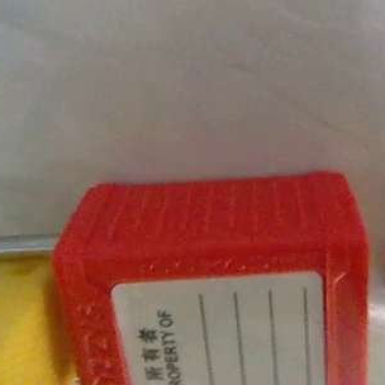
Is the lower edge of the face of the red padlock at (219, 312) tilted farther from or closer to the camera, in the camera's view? Farther
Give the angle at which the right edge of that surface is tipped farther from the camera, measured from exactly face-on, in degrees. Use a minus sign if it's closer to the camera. -1
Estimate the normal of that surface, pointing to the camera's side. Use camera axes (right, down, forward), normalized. (-0.06, 0.49, -0.87)
